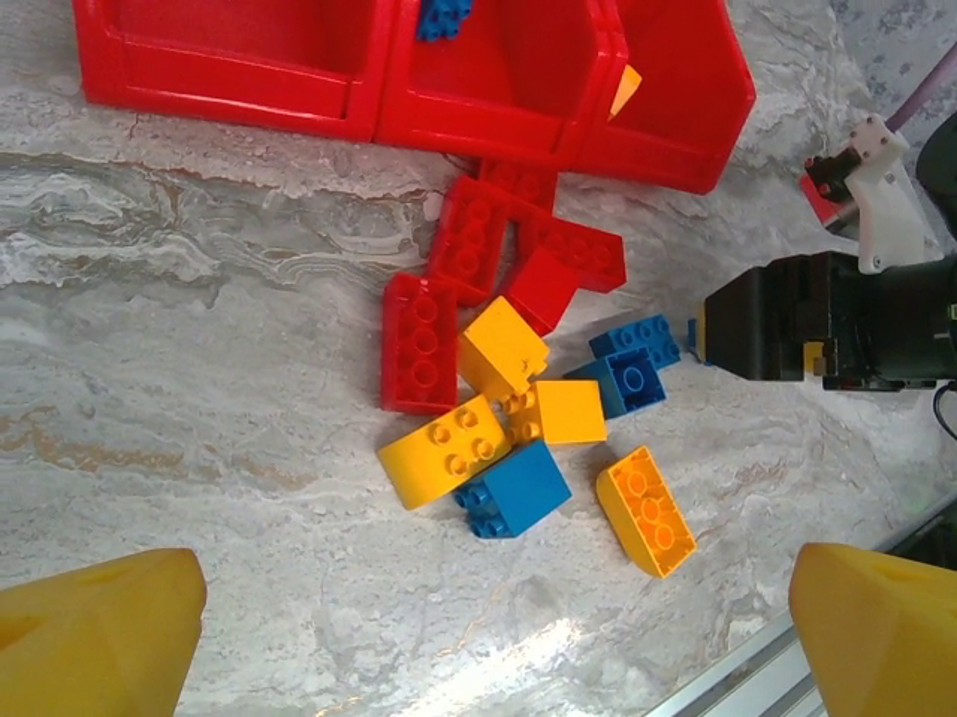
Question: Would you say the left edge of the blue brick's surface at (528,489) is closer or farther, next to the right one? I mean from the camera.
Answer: Closer.

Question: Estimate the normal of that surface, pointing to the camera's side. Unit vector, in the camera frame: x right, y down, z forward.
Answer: [0.44, -0.27, -0.86]

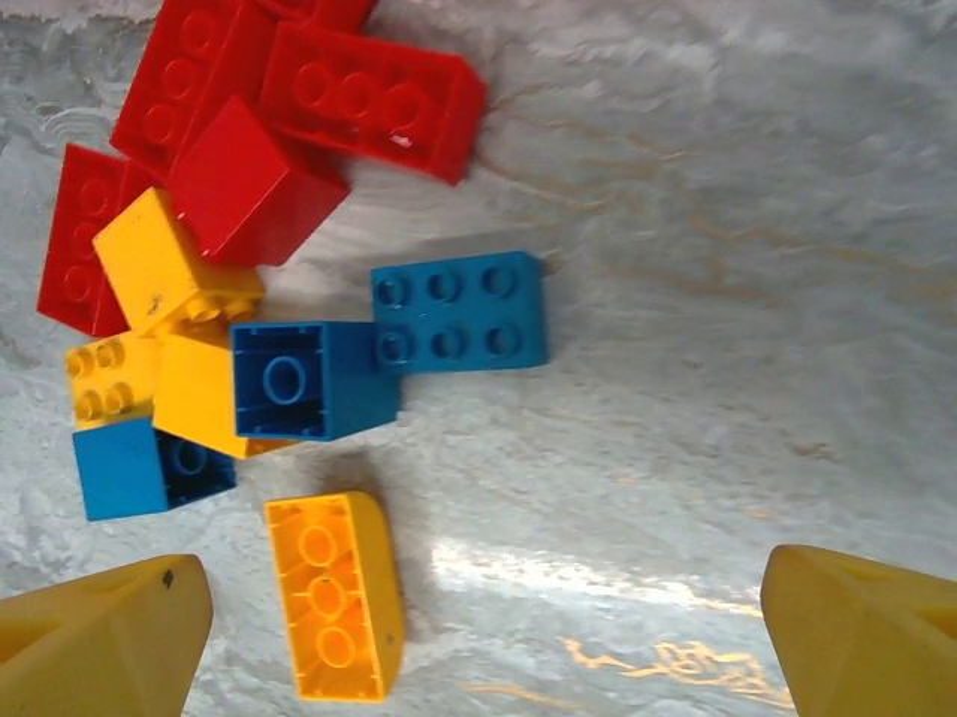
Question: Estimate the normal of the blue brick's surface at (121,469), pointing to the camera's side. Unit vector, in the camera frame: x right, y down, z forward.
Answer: [-0.35, 0.04, -0.93]

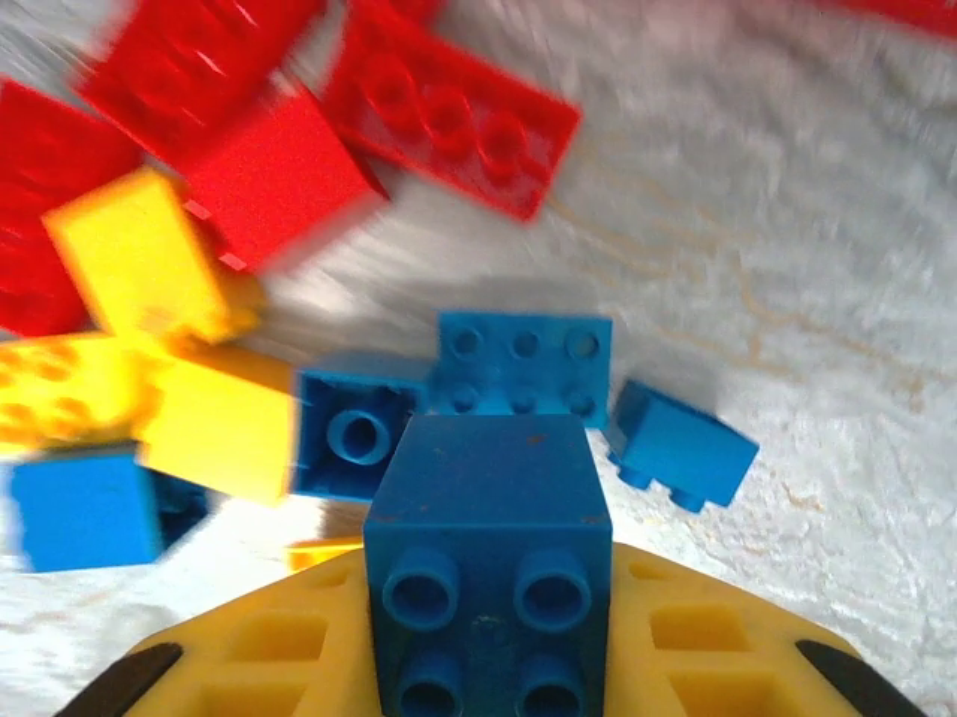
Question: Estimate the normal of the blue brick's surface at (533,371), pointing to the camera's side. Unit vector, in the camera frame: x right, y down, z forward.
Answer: [-0.02, 0.09, -1.00]

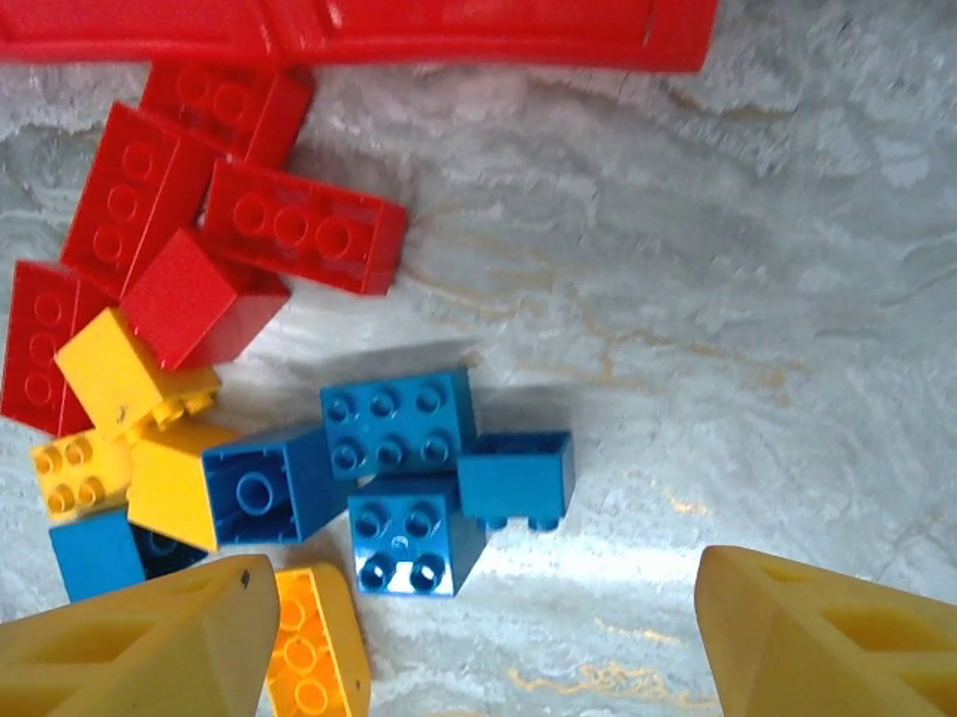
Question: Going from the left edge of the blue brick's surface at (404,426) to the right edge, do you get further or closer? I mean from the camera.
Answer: Closer.

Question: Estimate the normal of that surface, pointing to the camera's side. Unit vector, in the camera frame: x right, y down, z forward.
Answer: [-0.25, 0.07, -0.96]

